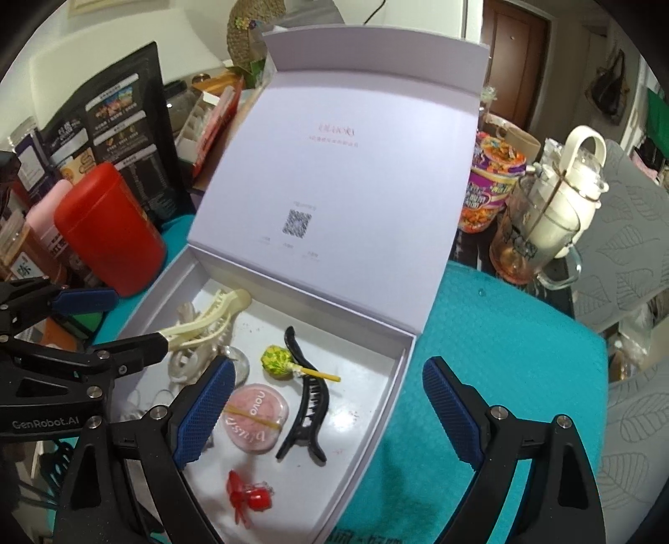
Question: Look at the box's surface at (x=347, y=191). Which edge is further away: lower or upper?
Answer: upper

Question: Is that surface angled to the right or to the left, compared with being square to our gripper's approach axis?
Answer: left

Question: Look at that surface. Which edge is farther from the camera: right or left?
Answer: left

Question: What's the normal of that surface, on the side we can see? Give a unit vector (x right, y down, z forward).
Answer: [-0.24, -0.13, -0.96]

